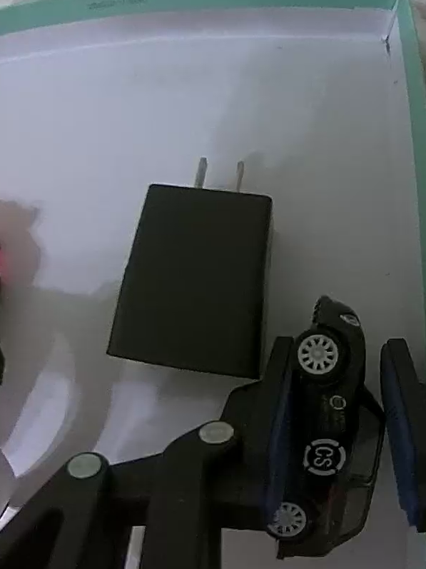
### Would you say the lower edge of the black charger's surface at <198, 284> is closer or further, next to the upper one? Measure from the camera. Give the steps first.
Normal (right, down, forward): (-0.14, -0.21, -0.97)
Result: closer

